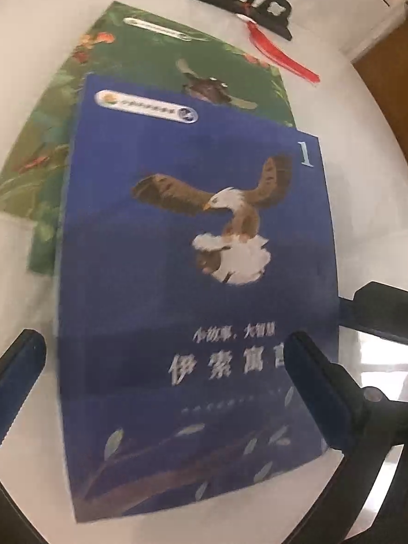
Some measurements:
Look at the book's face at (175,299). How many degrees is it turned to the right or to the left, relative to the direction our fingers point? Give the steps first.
Normal (right, down, forward): x=0.46, y=-0.13, z=-0.88
Fingers: x=-0.15, y=-0.34, z=0.93
Result: 21° right
